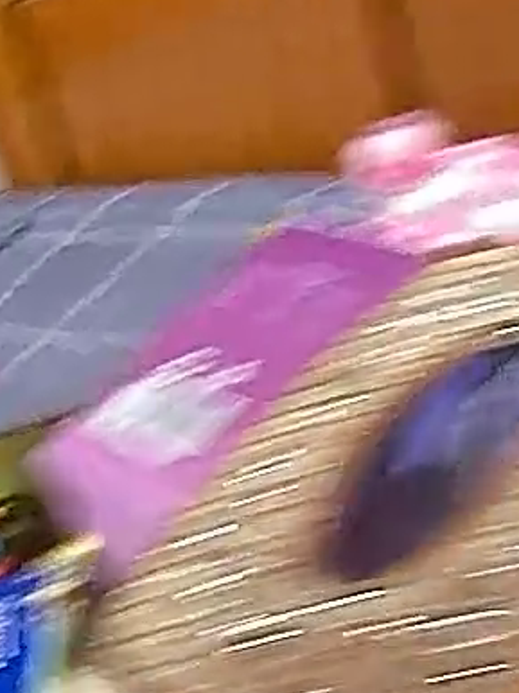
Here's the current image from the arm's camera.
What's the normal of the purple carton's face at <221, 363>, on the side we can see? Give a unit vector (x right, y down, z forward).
x=-0.24, y=-0.77, z=-0.59
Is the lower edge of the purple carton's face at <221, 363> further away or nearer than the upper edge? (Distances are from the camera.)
nearer
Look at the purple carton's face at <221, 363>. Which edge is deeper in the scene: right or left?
left
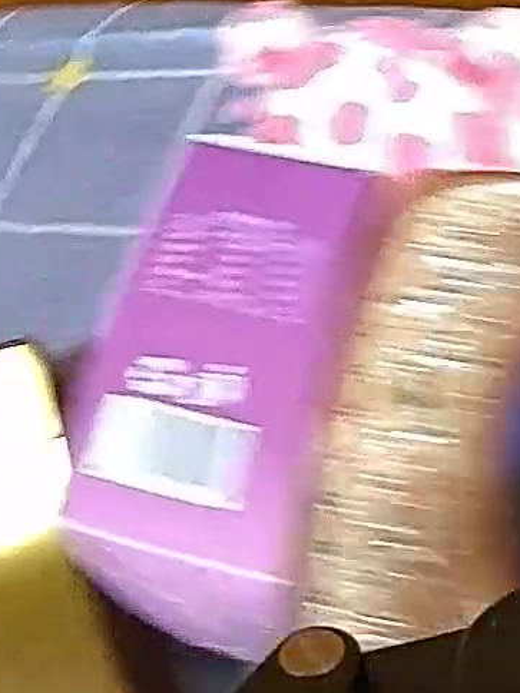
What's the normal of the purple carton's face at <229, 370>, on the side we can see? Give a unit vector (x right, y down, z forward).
x=-0.15, y=-0.52, z=-0.84
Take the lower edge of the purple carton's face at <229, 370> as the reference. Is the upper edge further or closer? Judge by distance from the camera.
further
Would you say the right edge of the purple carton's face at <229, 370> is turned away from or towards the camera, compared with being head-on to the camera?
towards
